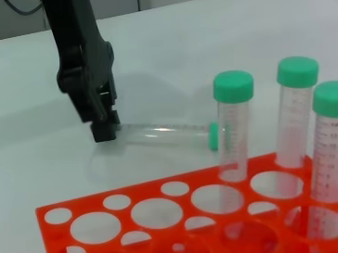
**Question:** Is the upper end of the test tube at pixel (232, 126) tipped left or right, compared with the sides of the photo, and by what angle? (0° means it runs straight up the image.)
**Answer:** 0 deg

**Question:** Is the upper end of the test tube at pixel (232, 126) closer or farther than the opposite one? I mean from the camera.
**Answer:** closer

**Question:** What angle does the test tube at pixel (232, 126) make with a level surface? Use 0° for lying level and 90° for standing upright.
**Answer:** 82 deg

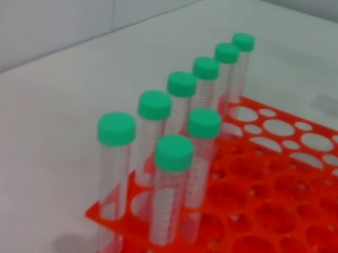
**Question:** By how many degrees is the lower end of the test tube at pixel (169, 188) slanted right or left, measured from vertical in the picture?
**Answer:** 9 deg left

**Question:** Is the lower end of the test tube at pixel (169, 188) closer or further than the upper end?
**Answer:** further

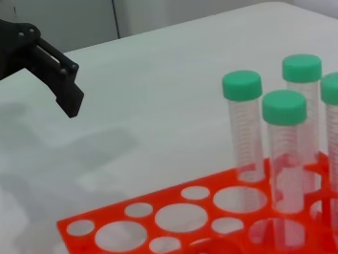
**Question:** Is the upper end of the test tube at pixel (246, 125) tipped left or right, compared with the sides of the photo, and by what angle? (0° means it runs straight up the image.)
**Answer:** 5 deg left

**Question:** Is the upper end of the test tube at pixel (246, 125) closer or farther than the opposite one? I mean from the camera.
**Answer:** closer

